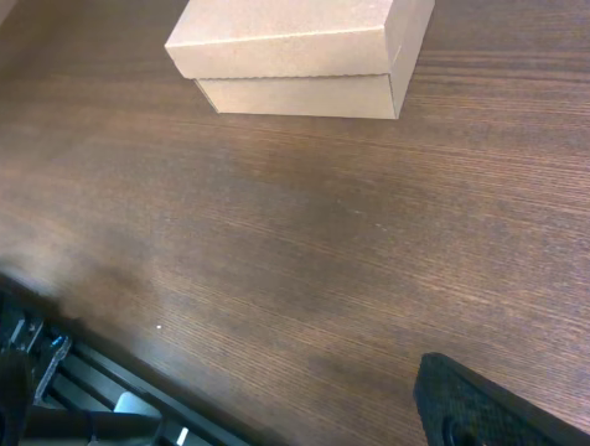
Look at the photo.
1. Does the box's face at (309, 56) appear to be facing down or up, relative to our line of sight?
down
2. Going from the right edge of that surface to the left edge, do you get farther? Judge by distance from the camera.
yes
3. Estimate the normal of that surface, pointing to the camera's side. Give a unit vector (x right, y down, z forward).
[-0.31, 0.91, -0.27]
